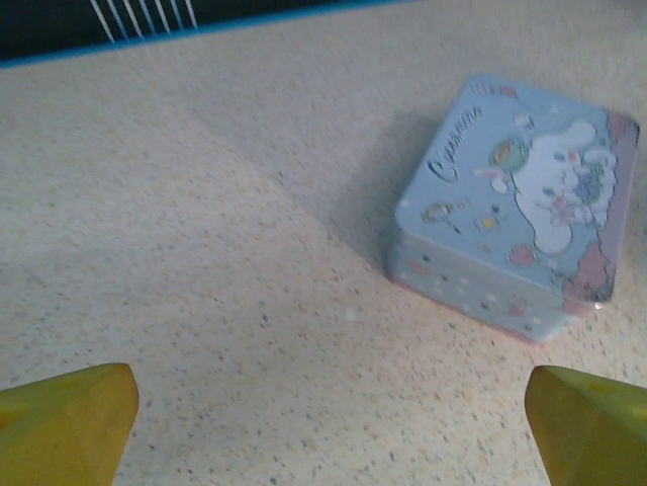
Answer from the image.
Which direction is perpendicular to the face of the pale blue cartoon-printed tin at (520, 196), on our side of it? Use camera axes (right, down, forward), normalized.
[-0.03, -0.53, -0.85]

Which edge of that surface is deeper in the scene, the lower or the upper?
upper

